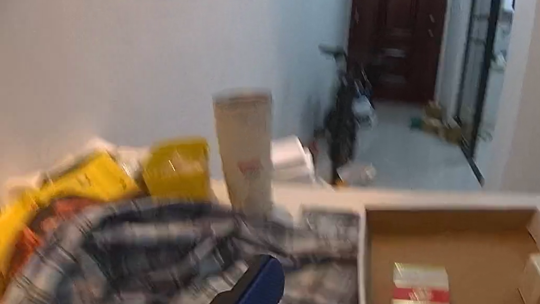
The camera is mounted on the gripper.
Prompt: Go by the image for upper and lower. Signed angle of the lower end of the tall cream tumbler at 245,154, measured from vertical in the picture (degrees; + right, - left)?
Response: 6

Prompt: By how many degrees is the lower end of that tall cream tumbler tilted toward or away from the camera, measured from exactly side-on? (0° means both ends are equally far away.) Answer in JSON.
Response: {"direction": "away", "degrees": 23}

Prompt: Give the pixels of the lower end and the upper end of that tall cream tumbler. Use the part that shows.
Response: 254,216 and 241,91

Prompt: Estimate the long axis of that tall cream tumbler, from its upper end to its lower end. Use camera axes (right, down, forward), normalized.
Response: [0.07, 0.92, 0.38]

